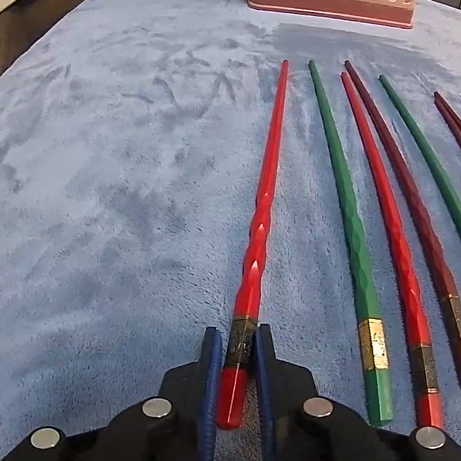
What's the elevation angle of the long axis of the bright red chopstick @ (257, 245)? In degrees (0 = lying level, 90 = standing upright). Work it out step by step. Ends: upper (286, 60); lower (224, 429)
Axis, lower to upper (right, down, forward): (0.18, -0.78, 0.60)
Up: (0.02, -0.60, -0.80)
Result: 0 deg
